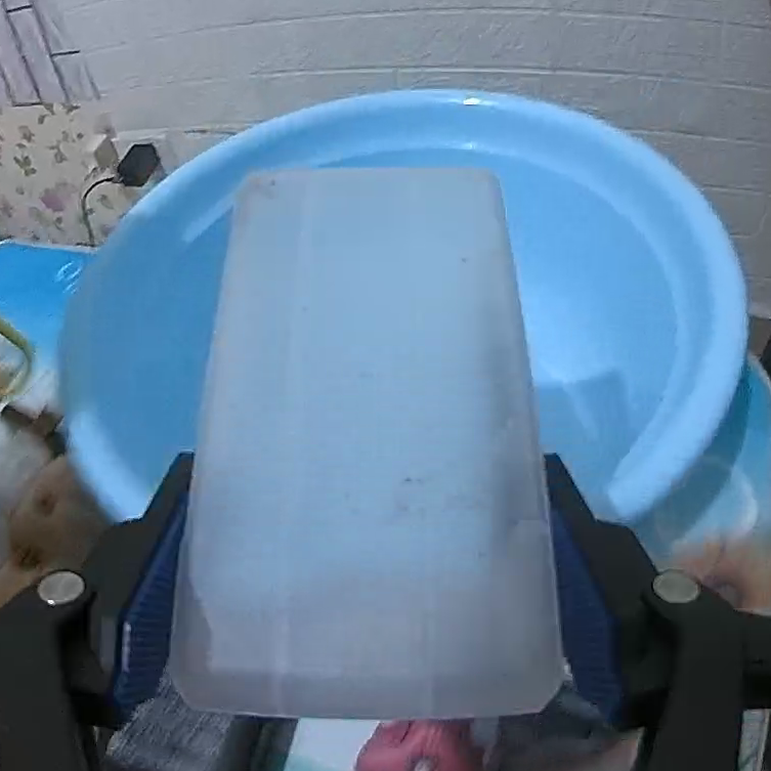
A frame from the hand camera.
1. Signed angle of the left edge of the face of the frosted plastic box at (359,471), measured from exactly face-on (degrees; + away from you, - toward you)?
3
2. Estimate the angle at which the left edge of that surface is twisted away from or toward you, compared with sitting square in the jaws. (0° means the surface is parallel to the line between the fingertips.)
away by 2°
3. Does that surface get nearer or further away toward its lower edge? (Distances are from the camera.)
nearer
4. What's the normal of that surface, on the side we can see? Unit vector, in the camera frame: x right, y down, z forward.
(-0.02, -0.44, -0.90)
